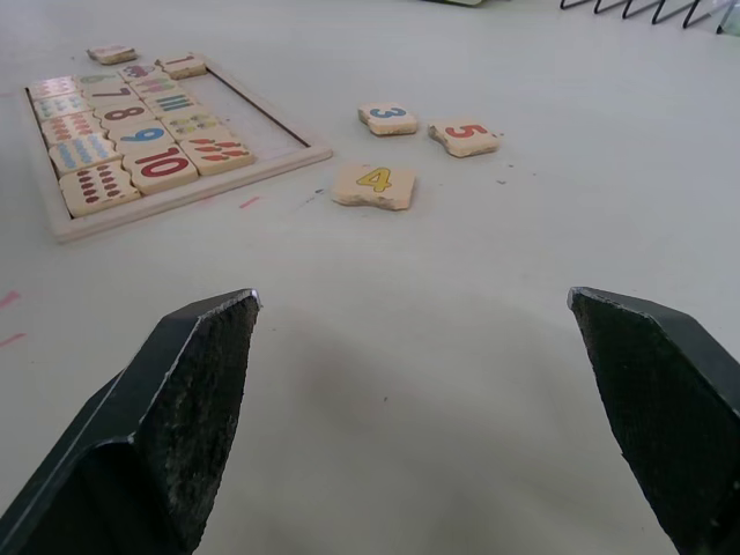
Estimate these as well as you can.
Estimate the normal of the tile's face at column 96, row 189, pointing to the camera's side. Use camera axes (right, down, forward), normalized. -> (-0.02, -0.73, -0.68)
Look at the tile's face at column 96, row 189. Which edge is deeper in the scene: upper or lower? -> upper
